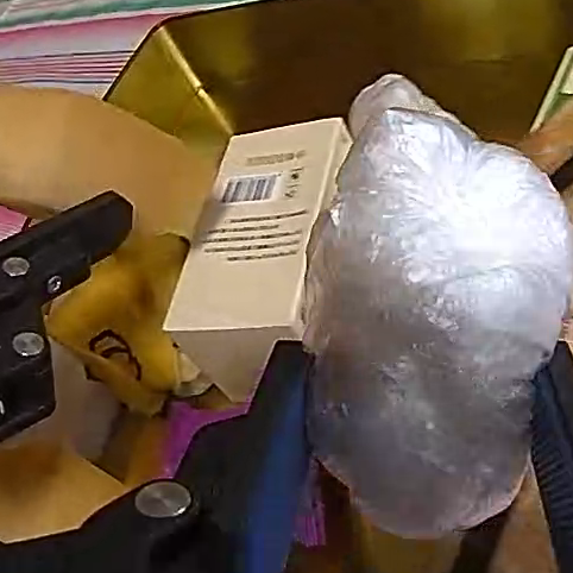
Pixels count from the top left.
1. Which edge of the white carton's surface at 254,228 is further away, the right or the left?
left
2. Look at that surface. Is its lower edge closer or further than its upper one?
closer
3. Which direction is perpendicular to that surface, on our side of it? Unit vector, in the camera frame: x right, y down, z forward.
(-0.39, -0.58, -0.72)
